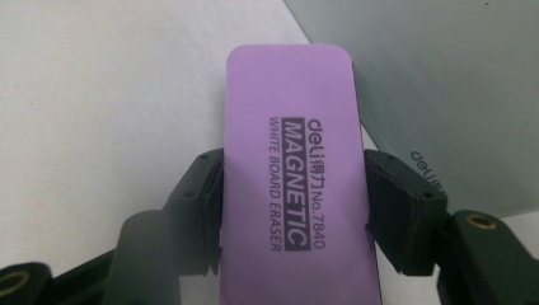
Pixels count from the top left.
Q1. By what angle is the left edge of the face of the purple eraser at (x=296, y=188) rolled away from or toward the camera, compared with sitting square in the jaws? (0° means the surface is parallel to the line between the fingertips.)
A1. 0°.

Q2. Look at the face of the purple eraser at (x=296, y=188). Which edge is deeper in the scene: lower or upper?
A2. The upper edge.

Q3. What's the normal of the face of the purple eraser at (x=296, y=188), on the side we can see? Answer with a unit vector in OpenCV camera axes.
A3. [0.00, -0.29, -0.96]

